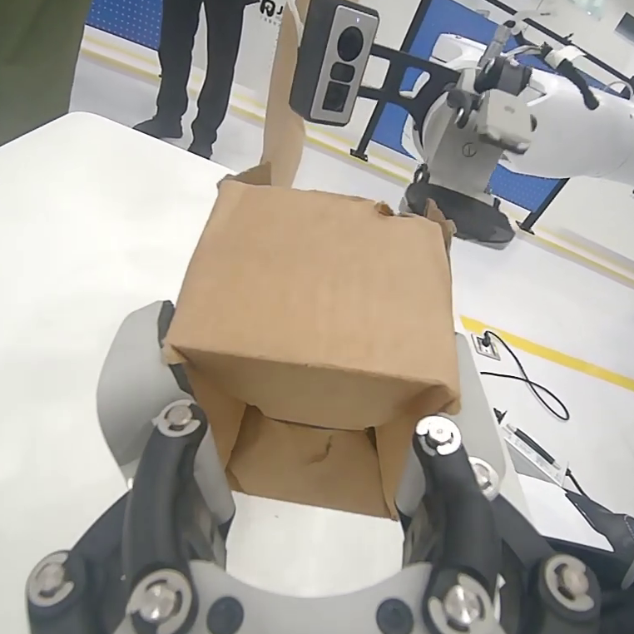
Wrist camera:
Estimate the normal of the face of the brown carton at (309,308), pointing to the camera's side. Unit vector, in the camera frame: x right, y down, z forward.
(0.03, -0.54, -0.84)
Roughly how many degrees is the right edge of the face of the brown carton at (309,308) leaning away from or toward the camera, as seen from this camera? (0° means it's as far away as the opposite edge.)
Away by 1°.
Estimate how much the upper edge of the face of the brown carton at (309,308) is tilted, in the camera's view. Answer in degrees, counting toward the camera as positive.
-34
